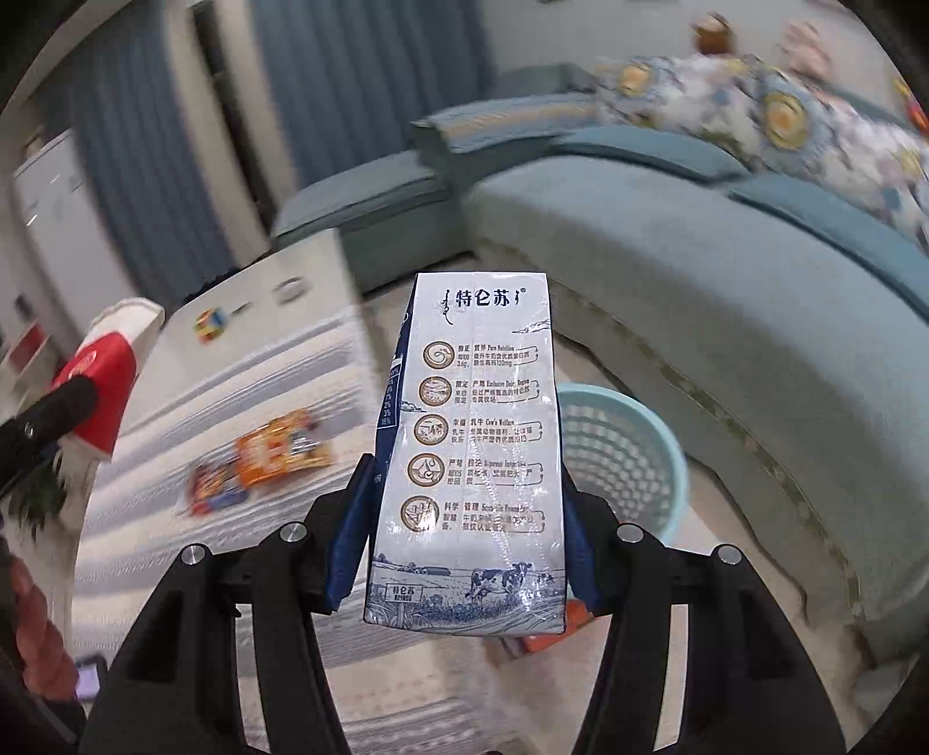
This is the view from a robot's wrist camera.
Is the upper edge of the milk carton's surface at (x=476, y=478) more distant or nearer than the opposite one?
more distant

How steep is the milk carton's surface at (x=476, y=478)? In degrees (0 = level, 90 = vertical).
17°

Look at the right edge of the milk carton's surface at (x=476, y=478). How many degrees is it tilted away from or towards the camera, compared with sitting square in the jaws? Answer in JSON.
{"direction": "towards", "degrees": 4}

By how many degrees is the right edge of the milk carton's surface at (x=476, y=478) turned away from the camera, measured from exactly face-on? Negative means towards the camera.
-2

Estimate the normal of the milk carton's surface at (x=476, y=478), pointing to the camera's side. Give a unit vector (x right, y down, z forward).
(-0.06, -0.52, -0.85)

